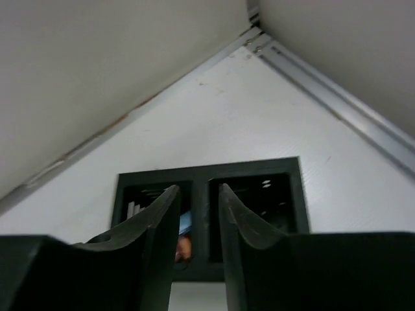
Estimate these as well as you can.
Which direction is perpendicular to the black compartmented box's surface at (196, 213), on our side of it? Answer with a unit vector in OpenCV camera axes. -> [-0.24, -0.42, -0.87]
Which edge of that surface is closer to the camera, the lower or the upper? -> the lower edge
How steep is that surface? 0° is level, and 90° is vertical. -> 1 degree
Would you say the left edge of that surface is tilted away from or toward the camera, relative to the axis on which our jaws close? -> away from the camera
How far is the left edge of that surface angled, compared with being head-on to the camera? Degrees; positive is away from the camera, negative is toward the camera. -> 17
